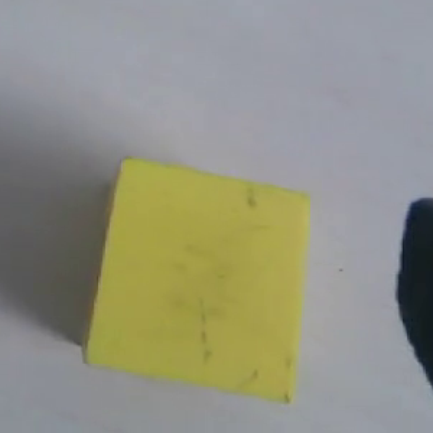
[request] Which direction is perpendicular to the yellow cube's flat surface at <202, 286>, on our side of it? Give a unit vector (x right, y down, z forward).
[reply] [0.18, -0.11, -0.98]
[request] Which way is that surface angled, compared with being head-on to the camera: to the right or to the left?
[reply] Right
